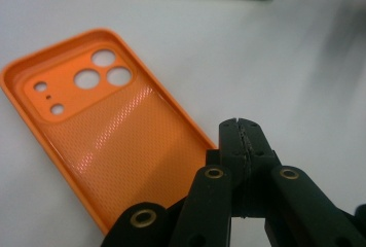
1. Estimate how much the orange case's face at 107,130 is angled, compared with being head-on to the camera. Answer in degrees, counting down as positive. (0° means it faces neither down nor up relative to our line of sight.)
-24
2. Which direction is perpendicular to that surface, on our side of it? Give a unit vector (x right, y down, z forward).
x=0.05, y=-0.42, z=-0.90
